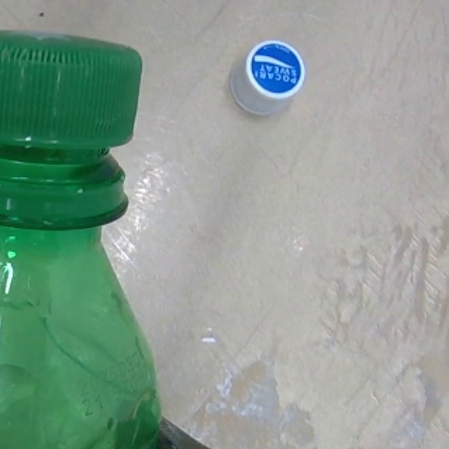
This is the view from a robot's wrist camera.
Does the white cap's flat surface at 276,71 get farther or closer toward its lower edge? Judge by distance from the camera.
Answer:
closer
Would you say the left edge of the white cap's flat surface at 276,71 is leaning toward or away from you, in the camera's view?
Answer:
toward
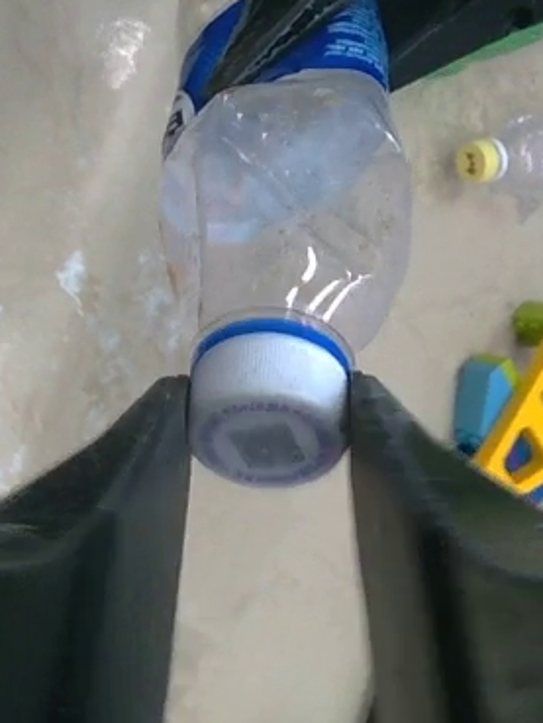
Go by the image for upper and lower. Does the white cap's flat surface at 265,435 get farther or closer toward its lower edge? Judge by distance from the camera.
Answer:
farther
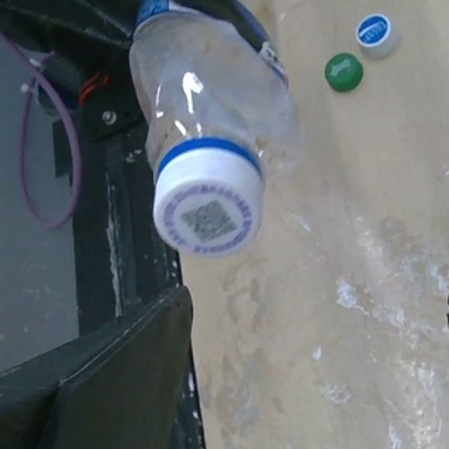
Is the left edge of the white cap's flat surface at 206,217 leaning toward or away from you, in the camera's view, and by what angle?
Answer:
4° away
